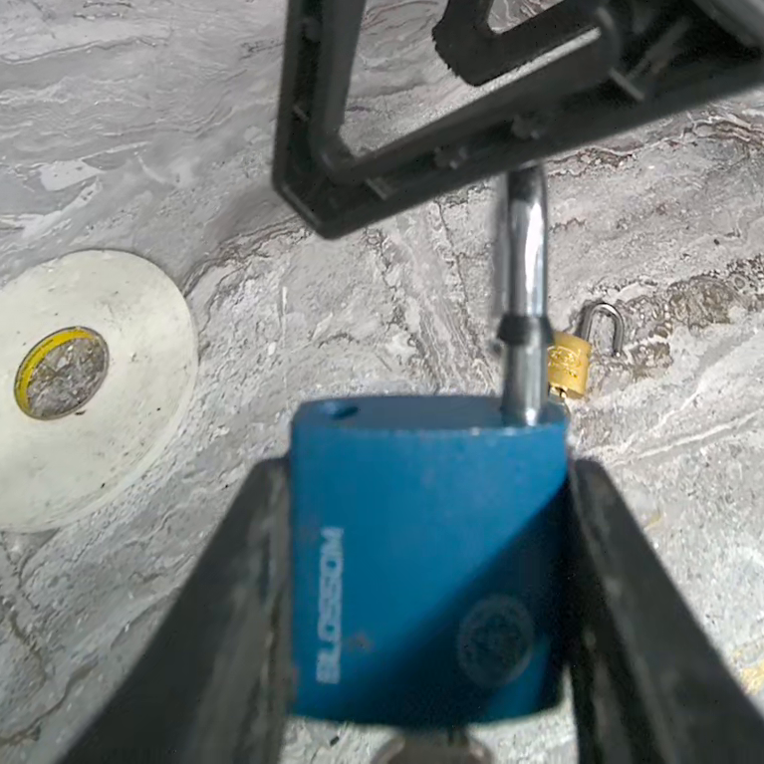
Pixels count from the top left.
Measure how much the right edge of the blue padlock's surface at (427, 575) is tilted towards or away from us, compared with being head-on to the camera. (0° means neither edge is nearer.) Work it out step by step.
Normal (right, down, forward): x=-0.09, y=0.22, z=-0.97
Result: Towards by 2 degrees
